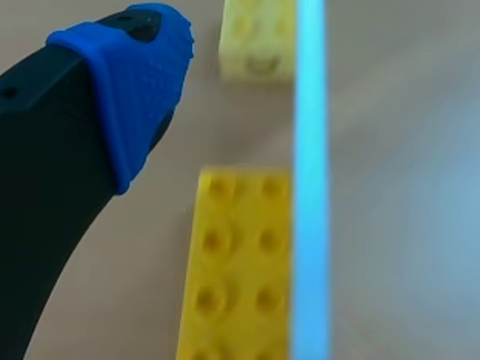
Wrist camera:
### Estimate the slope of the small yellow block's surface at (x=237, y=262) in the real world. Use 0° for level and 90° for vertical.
2°.

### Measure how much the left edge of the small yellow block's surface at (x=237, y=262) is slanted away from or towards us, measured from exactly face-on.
Away from us by 3°.

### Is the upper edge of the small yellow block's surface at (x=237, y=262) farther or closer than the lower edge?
Farther.

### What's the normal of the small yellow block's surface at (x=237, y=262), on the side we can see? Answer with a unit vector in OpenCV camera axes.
(-0.05, -0.41, -0.91)

